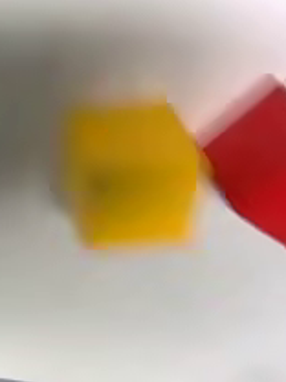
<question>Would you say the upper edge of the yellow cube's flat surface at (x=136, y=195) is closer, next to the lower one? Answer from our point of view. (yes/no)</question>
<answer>yes</answer>
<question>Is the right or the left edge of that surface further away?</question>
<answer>right</answer>
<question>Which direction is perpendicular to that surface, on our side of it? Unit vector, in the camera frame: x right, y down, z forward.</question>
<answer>(0.27, 0.54, -0.79)</answer>
